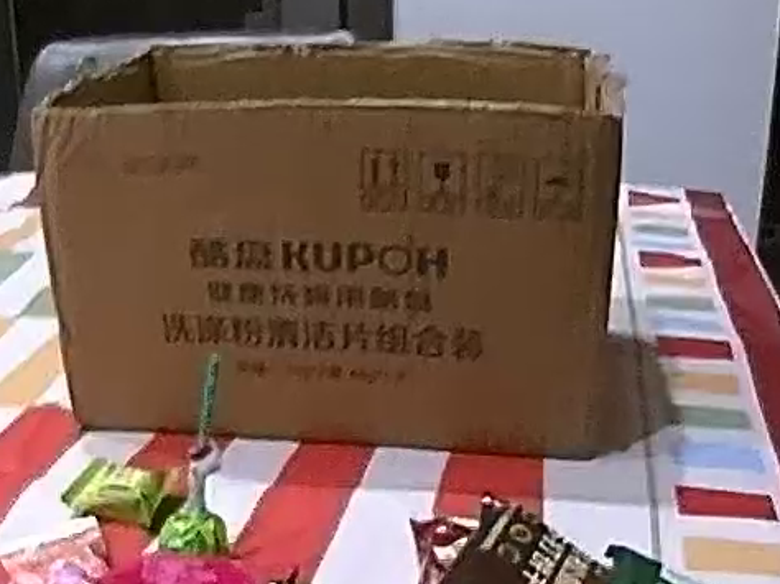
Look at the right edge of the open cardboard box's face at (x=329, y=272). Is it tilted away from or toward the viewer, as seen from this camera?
Toward.
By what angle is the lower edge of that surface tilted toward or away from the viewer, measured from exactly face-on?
Away by 24 degrees.
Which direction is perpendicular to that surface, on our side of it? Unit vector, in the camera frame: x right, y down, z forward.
x=-0.15, y=0.41, z=-0.90
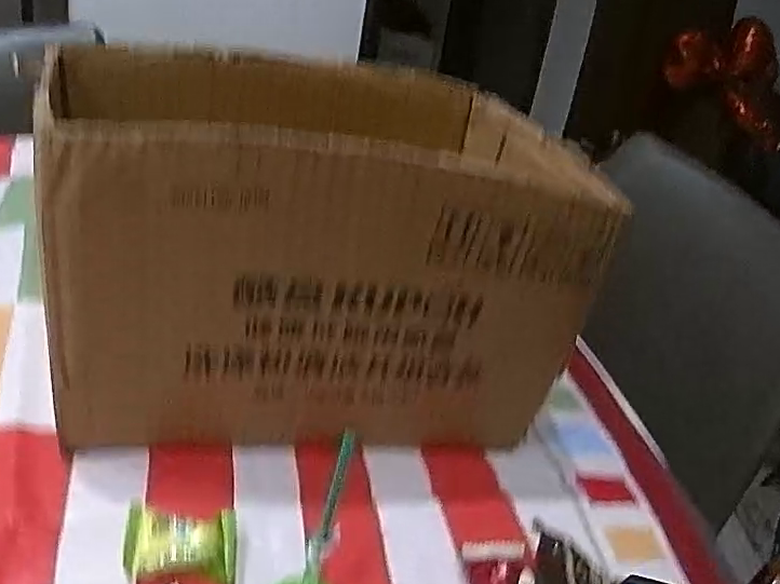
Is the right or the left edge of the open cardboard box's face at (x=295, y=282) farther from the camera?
Right.
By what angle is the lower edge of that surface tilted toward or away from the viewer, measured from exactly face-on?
Away by 34 degrees.
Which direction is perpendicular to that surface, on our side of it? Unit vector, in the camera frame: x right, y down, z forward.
x=0.30, y=0.57, z=-0.77
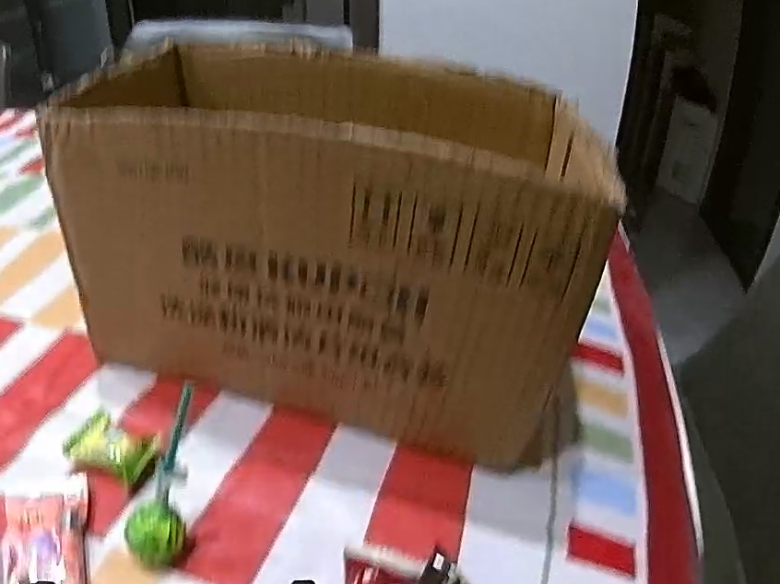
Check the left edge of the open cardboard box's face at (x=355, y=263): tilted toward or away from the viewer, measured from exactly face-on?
Away.
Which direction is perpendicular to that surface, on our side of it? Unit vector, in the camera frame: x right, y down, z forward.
x=-0.19, y=0.57, z=-0.80
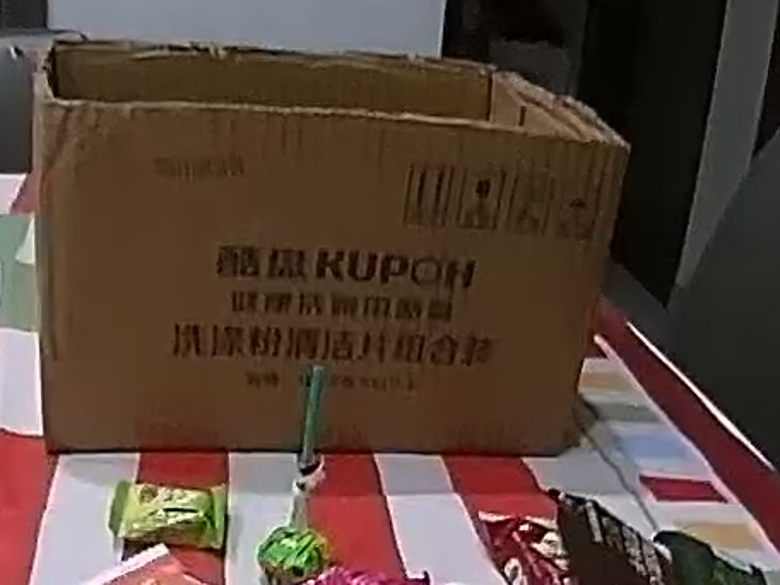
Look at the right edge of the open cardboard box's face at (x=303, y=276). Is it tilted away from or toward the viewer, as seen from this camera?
Away.
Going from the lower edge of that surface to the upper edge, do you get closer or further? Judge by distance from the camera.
Closer.
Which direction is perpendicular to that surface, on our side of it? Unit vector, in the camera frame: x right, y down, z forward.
x=0.24, y=0.41, z=-0.88
